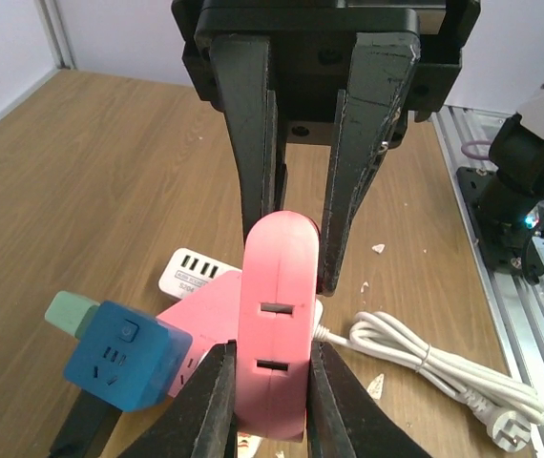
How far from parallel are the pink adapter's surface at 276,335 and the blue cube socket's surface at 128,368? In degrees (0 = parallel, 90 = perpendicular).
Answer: 19 degrees.
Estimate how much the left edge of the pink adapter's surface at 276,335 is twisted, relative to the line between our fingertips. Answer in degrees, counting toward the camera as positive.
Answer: -6
